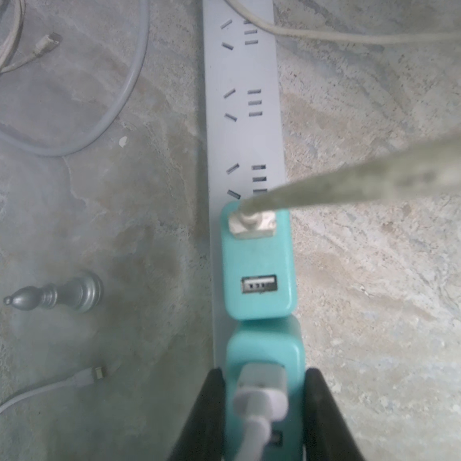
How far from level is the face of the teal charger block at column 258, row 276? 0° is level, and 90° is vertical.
8 degrees
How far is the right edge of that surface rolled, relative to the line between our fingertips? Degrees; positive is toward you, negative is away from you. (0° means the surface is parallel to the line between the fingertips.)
8
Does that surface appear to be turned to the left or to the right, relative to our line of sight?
left
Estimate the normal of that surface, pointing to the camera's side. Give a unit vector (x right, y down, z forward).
(-0.24, -0.07, -0.97)
